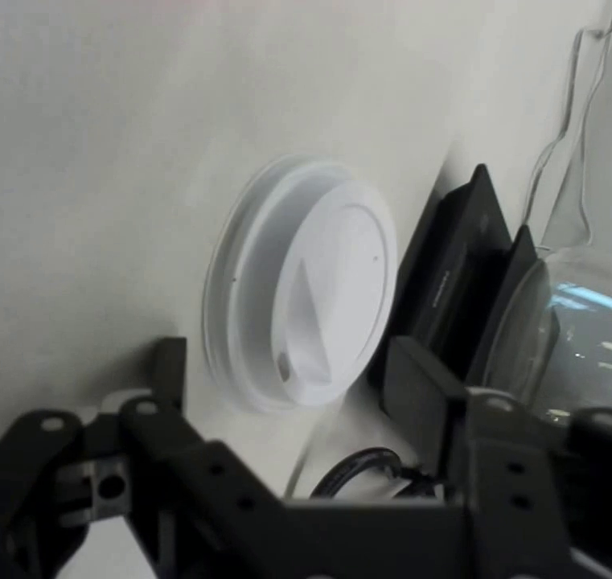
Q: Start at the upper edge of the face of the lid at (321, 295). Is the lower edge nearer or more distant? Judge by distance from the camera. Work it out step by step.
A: Normal (right, down, forward): x=0.81, y=0.20, z=-0.54
Result: More distant
